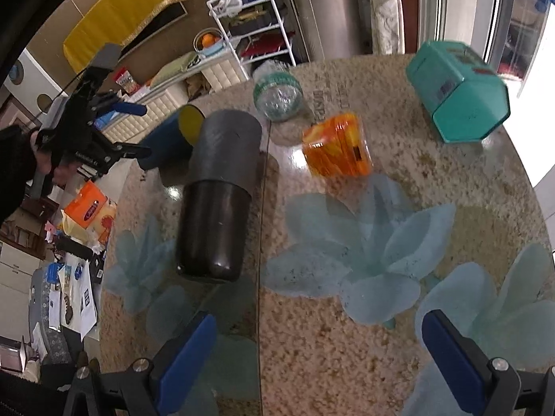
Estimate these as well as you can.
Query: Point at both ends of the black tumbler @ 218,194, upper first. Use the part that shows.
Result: 237,110 and 208,281
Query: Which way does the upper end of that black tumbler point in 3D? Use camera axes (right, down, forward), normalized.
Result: (0.08, -0.94, 0.32)
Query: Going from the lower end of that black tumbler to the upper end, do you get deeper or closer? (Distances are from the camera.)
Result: deeper
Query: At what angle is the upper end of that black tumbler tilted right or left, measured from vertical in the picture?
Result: right by 10°
